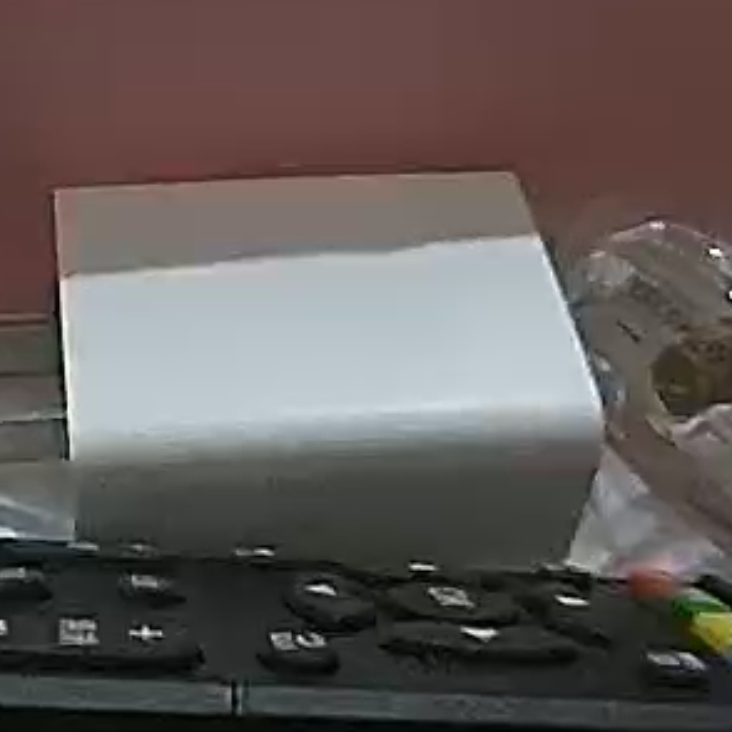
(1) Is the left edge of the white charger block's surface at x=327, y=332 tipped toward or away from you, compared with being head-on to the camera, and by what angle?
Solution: 7 degrees toward me
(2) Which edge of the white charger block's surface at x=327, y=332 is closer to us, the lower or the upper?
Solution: the lower edge
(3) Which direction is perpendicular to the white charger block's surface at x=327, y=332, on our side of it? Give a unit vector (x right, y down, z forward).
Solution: [0.11, -0.69, -0.71]
